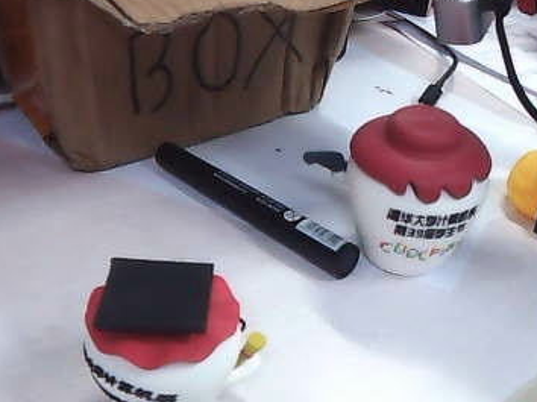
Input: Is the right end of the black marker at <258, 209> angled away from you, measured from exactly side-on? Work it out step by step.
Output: Ends: right <355, 265>; left <157, 149>
Axis, left to right (right, down, forward): x=0.69, y=0.39, z=-0.61
Result: No.
